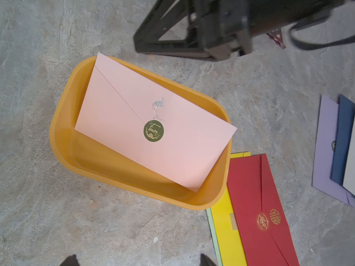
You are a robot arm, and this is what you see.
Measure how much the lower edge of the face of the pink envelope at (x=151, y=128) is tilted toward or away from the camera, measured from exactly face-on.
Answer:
9 degrees away from the camera
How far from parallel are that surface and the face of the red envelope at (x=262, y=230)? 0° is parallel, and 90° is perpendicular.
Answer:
37 degrees
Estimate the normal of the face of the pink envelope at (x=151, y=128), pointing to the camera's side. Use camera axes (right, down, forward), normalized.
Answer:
(0.11, 0.18, -0.98)
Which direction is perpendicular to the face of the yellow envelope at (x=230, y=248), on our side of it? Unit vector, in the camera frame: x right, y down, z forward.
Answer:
(0.40, -0.33, -0.85)
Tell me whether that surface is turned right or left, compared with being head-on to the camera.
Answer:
right
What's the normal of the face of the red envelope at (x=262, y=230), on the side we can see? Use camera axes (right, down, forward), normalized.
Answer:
(0.42, -0.35, -0.84)
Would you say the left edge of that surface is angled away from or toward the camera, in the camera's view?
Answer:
toward the camera
